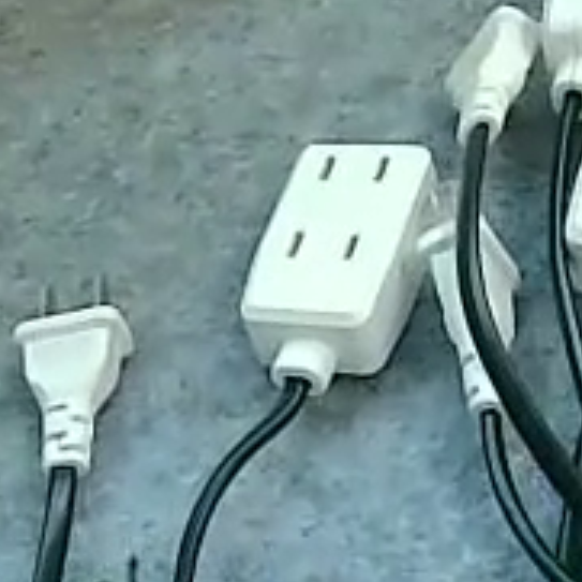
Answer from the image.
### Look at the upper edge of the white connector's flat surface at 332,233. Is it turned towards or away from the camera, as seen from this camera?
away

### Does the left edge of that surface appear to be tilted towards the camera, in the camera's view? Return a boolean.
false

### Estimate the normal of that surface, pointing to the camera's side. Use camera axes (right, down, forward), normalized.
x=-0.24, y=-0.66, z=-0.71

